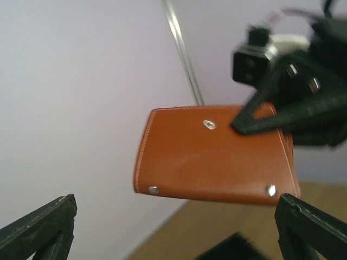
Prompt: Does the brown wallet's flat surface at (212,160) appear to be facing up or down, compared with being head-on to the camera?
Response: Up.

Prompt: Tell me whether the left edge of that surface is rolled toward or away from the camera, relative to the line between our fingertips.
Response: Away.

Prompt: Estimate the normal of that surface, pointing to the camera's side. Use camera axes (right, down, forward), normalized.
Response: [-0.18, -0.59, -0.79]

